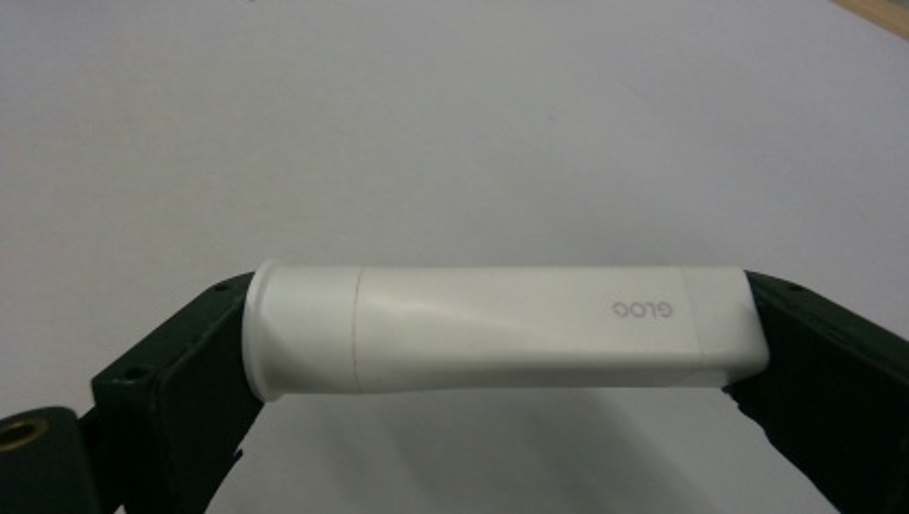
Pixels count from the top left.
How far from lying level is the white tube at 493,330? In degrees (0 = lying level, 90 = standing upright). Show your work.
Ends: right 764,328; left 244,330
Axis, left to right (right, down, forward): [1.00, 0.00, 0.00]
Up: [0.08, -0.54, -0.84]
Result: 5°
